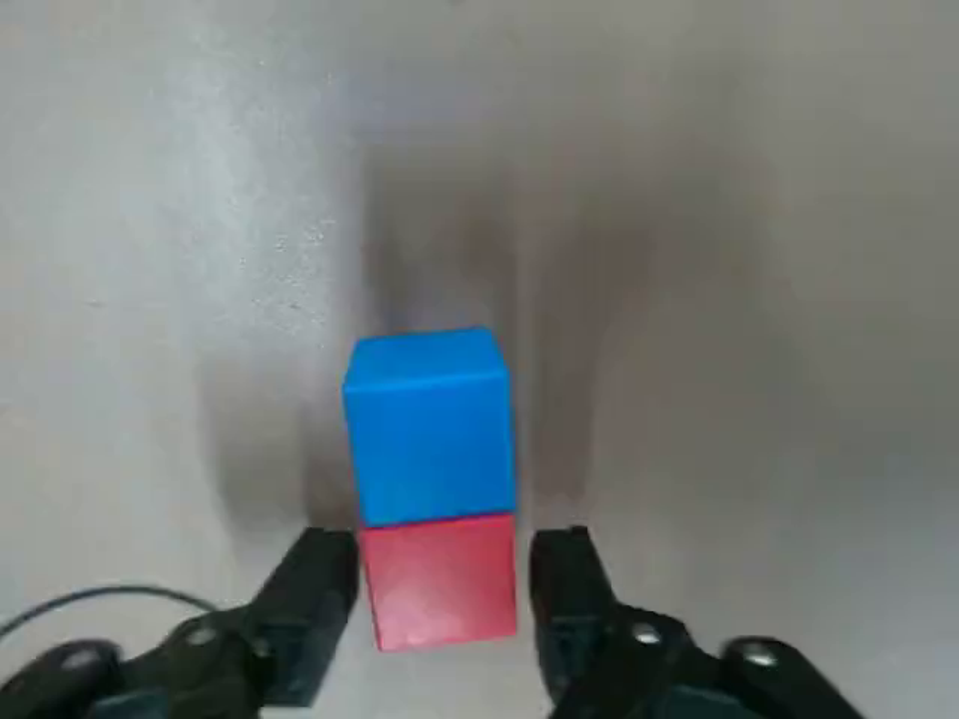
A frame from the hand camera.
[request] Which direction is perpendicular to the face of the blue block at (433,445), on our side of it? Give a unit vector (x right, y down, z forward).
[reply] (0.09, 0.28, -0.96)
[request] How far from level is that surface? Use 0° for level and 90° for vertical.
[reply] 0°
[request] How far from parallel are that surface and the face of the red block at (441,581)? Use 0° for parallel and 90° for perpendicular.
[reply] 1°
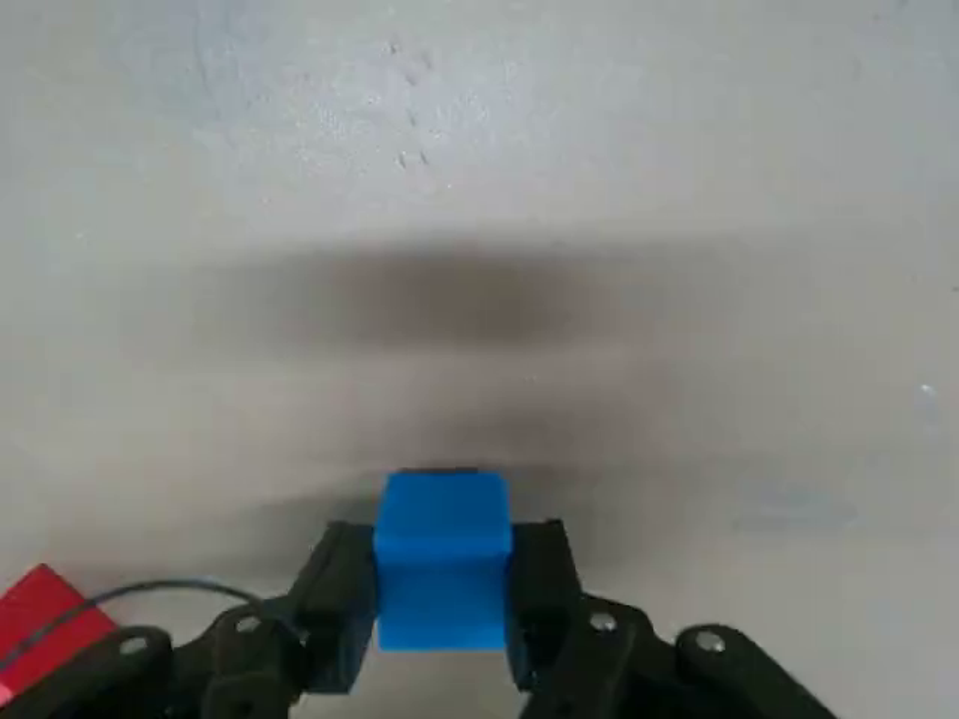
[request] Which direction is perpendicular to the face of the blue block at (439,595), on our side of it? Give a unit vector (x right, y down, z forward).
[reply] (-0.01, 0.32, -0.95)
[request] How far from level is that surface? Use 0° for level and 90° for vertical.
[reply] 4°
